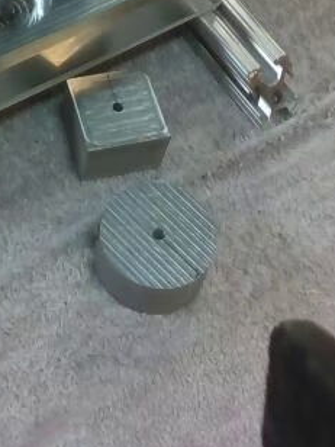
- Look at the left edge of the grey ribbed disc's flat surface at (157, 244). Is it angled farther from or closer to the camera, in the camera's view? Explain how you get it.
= Normal (right, down, forward): x=0.14, y=-0.43, z=-0.89
Result: Closer to the camera
